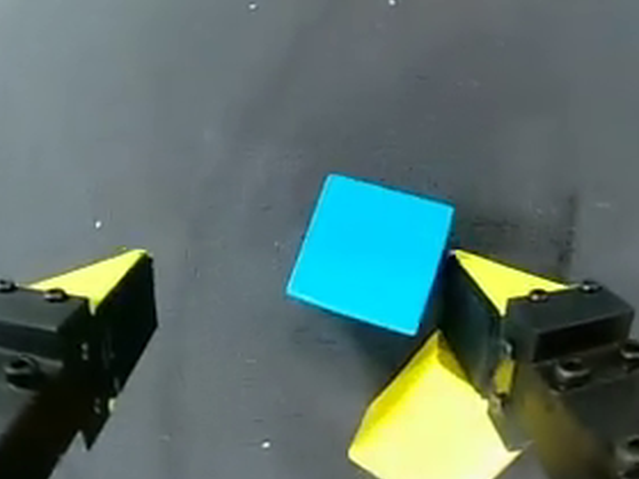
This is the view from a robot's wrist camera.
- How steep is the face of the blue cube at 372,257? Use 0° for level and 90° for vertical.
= 4°
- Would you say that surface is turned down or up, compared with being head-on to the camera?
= Up
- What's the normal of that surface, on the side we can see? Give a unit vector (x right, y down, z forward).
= (-0.13, -0.19, -0.97)
